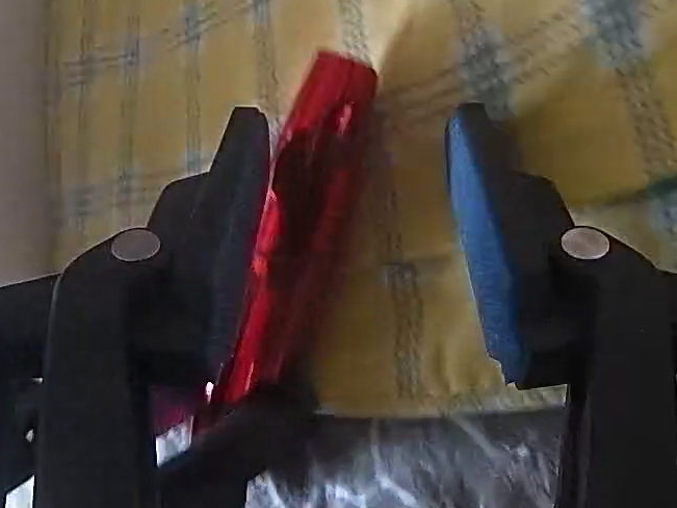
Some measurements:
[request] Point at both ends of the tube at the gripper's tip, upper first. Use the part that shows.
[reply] (349, 56) and (257, 420)
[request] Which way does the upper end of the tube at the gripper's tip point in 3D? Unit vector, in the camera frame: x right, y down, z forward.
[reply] (0.24, -0.96, -0.17)
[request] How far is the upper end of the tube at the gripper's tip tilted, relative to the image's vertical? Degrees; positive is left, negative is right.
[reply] -14
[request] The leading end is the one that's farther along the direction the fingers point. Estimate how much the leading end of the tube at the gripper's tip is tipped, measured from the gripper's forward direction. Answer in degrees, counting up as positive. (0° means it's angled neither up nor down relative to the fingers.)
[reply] 58
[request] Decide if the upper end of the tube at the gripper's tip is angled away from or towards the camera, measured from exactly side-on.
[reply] Towards.
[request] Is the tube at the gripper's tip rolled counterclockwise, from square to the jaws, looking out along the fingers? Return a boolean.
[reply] False
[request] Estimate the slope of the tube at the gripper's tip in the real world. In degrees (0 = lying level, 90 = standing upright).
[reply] 2°.
